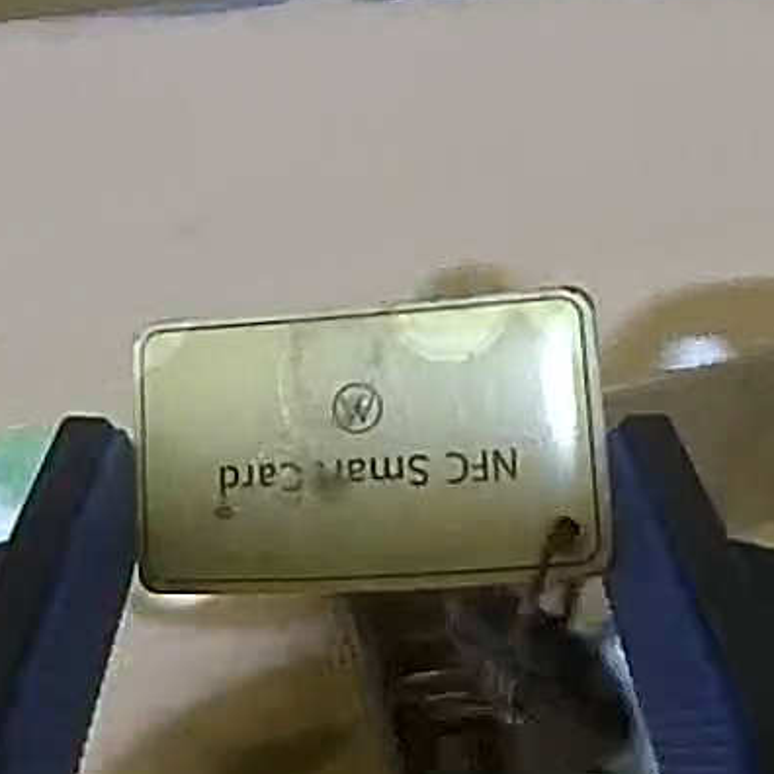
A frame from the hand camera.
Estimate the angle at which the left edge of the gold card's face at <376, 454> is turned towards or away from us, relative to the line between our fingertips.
6 deg away

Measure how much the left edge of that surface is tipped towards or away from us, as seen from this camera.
5 deg away

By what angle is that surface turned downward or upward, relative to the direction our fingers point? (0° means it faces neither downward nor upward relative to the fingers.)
28 deg up

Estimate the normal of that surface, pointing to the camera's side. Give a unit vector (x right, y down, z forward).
(-0.07, -0.02, -1.00)

